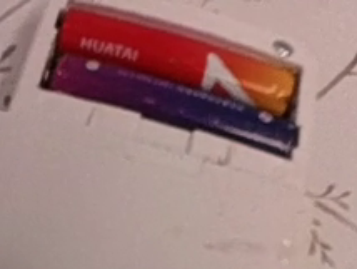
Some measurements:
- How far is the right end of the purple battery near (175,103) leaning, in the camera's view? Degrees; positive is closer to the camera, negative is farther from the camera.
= -3
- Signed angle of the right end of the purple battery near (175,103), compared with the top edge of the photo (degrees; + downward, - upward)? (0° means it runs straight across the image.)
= 16
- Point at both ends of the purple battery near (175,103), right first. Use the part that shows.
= (296,144) and (51,72)
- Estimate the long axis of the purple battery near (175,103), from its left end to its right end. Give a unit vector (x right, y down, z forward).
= [0.96, 0.28, 0.06]
